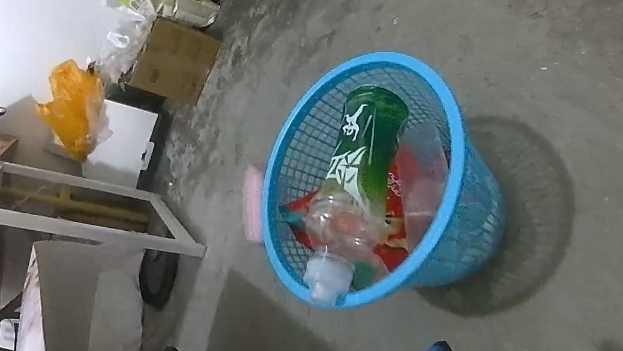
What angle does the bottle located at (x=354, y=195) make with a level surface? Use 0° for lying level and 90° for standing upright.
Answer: 12°
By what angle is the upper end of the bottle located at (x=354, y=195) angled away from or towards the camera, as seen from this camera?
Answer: 23° away from the camera
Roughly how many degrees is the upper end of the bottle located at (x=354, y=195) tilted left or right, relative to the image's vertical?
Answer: 15° right
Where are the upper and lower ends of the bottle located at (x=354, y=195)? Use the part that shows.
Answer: (x=382, y=88) and (x=323, y=303)
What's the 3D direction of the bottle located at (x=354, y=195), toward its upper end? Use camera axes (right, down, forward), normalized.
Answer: (0.28, -0.88, 0.38)
